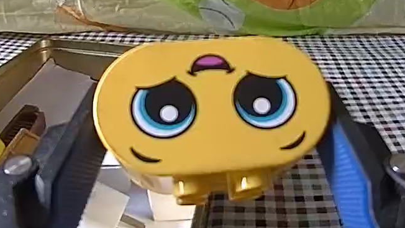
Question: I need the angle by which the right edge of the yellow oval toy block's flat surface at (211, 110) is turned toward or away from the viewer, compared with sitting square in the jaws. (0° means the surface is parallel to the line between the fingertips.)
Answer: 4 deg away

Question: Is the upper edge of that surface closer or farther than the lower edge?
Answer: farther

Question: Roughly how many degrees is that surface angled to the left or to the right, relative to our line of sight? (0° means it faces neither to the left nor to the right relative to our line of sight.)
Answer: 6 deg right

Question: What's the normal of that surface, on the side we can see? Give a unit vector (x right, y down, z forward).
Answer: [0.07, -0.32, -0.94]

